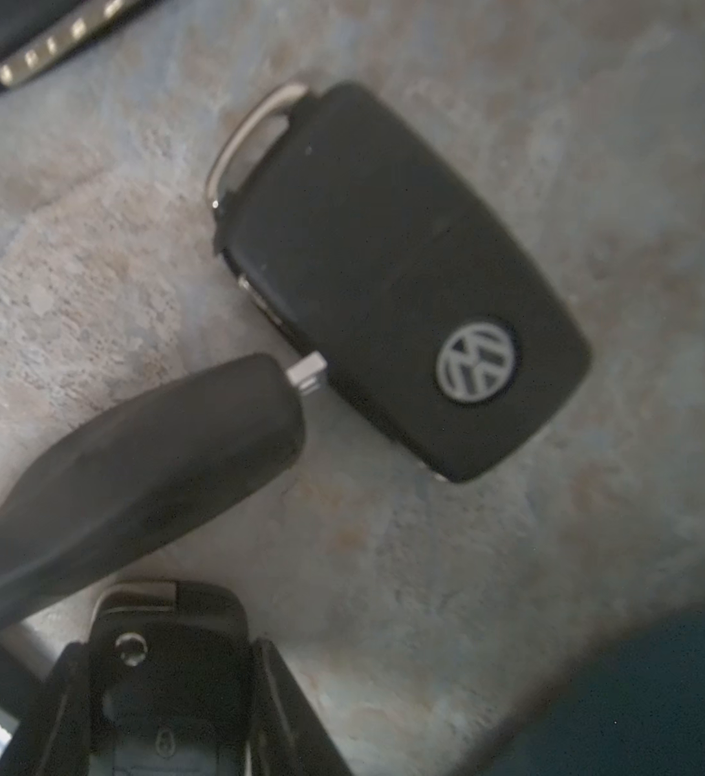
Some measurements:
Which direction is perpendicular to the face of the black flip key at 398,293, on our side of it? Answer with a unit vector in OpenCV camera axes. [0.35, 0.13, -0.93]
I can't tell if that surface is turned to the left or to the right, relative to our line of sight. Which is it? to the right
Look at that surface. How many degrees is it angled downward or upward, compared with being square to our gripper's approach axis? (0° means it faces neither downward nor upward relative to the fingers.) upward by 16 degrees
